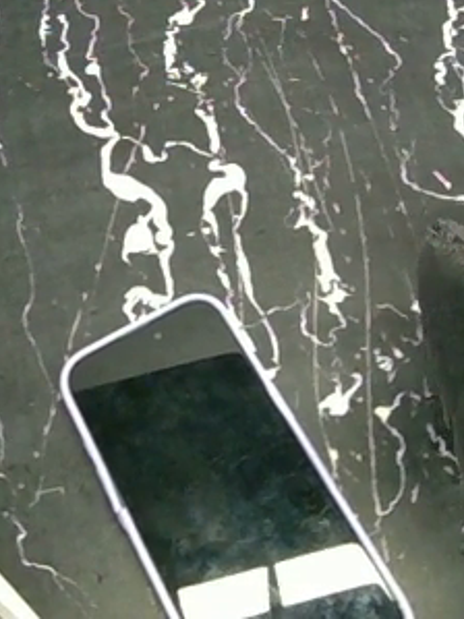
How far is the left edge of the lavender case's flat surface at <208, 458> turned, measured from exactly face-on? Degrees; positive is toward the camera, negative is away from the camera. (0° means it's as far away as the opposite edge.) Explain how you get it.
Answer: Normal (right, down, forward): x=0.02, y=-0.34, z=-0.94
Result: 0
